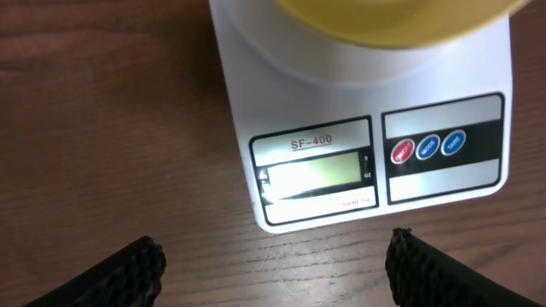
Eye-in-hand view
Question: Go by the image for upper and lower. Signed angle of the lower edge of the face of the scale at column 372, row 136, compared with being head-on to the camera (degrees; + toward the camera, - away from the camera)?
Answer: -12

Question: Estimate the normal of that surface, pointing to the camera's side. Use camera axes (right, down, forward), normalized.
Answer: x=0.02, y=0.25, z=-0.97

